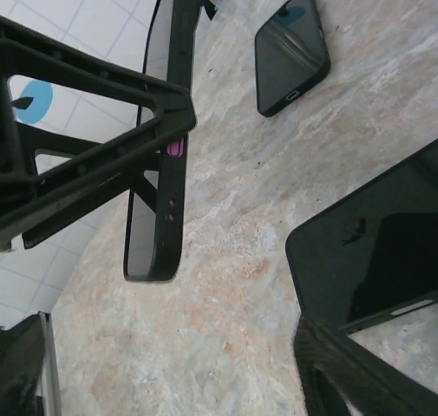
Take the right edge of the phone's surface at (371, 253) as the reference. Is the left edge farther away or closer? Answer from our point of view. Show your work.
Normal (right, down, forward): (-0.73, -0.41, -0.55)
Result: Farther away.

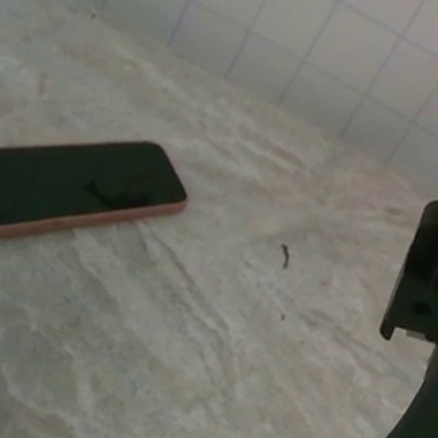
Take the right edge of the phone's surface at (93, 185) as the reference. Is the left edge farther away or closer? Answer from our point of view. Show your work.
Normal (right, down, forward): (0.31, -0.64, -0.70)
Result: Closer.

